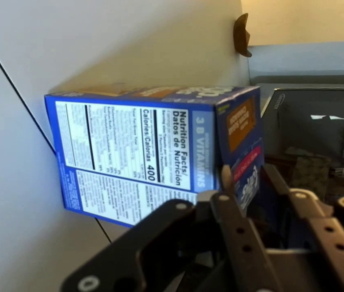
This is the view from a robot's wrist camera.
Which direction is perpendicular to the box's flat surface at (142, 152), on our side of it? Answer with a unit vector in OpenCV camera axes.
(-0.50, 0.33, -0.80)
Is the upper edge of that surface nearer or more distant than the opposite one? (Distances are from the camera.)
nearer
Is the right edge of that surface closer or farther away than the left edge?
closer
